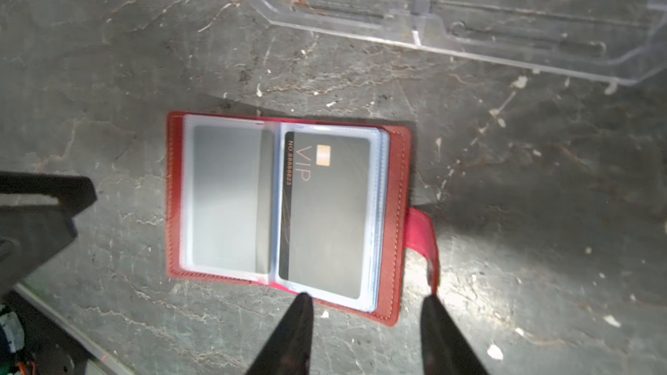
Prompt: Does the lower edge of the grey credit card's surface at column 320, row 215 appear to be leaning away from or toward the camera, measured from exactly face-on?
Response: away from the camera

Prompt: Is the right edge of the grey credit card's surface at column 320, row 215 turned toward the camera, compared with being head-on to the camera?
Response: yep

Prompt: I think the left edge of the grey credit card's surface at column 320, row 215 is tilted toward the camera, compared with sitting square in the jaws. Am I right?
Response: nope

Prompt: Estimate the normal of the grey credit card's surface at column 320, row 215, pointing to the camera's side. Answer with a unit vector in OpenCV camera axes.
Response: [-0.41, 0.16, -0.90]

